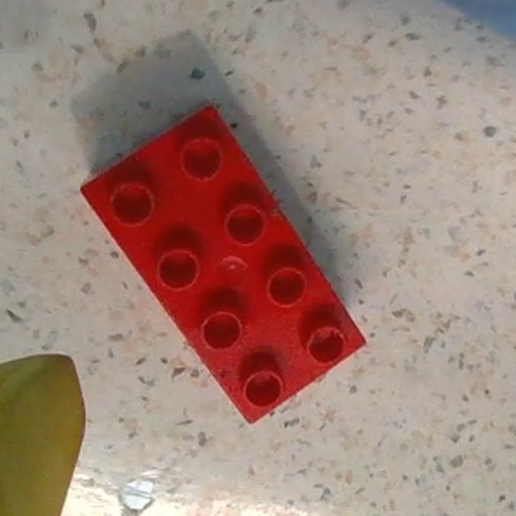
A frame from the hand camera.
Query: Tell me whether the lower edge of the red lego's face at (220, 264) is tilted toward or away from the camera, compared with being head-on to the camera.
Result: away
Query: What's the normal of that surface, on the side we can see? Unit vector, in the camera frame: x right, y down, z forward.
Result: [0.16, 0.23, -0.96]
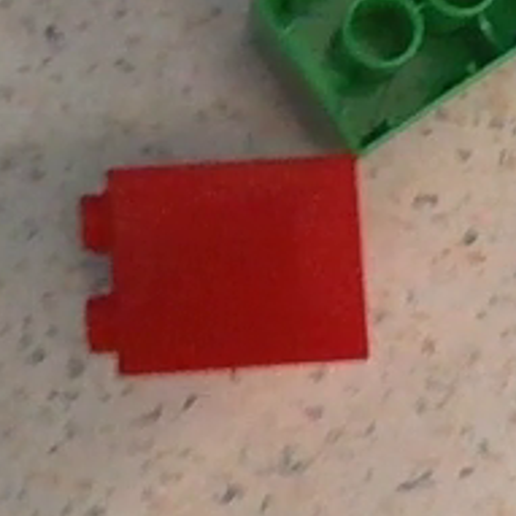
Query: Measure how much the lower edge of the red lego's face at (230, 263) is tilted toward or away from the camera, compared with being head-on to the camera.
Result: 0 deg
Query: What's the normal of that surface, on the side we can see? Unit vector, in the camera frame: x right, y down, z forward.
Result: [0.04, -0.01, -1.00]
